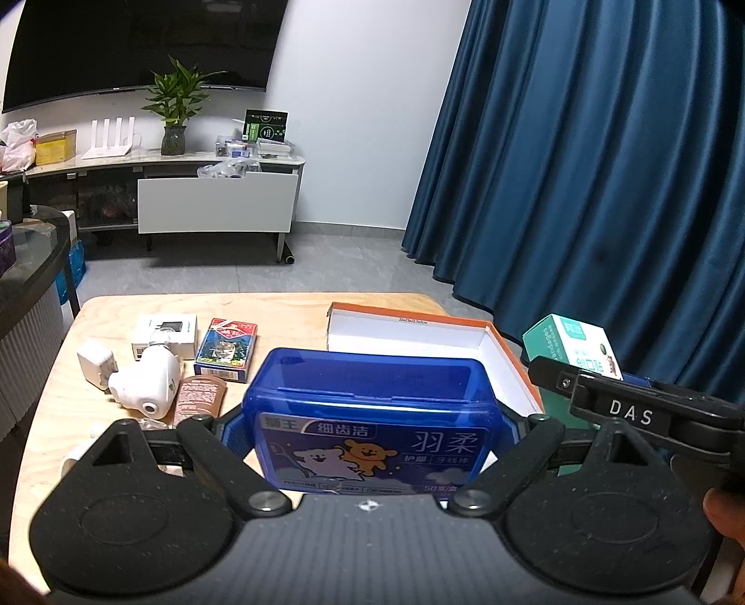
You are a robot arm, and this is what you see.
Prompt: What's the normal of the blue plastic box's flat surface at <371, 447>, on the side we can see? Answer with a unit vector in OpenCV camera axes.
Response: x=-0.05, y=0.32, z=-0.95

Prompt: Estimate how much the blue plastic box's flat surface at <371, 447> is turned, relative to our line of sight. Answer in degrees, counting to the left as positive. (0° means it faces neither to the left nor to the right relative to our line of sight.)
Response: 4

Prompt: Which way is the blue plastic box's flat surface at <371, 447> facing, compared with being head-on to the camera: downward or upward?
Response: Down

